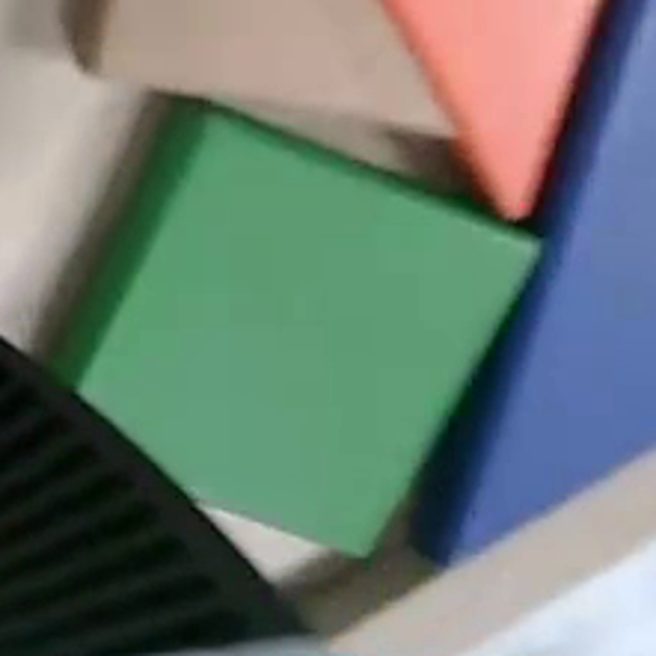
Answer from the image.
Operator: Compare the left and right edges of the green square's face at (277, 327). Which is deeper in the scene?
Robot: right
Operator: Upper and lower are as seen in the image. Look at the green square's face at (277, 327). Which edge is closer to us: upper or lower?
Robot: upper
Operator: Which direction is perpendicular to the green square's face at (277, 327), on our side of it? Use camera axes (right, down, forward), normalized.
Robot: [0.30, 0.39, -0.87]
